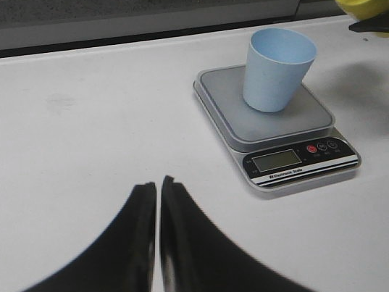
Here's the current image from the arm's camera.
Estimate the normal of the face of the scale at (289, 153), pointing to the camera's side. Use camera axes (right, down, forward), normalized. (0.15, -0.59, -0.79)
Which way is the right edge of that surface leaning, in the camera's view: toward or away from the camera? away
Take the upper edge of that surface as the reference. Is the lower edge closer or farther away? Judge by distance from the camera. closer
